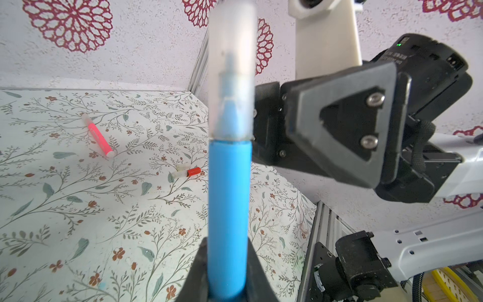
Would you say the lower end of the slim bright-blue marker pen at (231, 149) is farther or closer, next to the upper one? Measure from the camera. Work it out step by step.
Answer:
Ends: lower (232, 301); upper (228, 0)
Axis, upper to lower (right, down, forward): x=0.00, y=0.99, z=0.17
Result: Farther.
